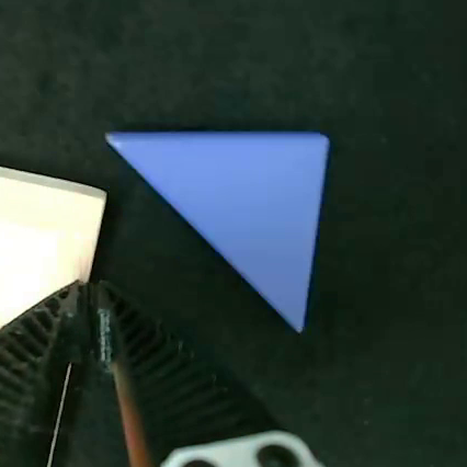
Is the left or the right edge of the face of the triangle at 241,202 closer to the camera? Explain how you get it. Normal (right, down, forward): x=0.21, y=0.28, z=-0.94
Result: left
